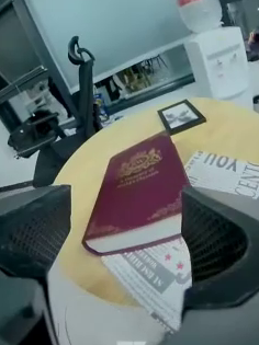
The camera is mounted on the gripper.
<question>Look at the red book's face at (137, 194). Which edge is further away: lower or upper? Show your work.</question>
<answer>Normal (right, down, forward): (-0.52, -0.70, -0.49)
Result: Upper</answer>
